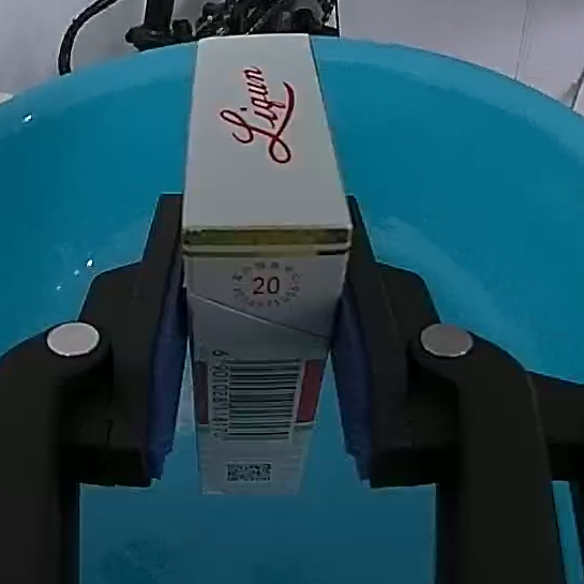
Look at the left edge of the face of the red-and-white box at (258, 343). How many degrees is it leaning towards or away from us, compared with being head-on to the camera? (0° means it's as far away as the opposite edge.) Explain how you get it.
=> Normal (right, down, forward): [0.08, 0.76, -0.64]
Result: 4 degrees towards us
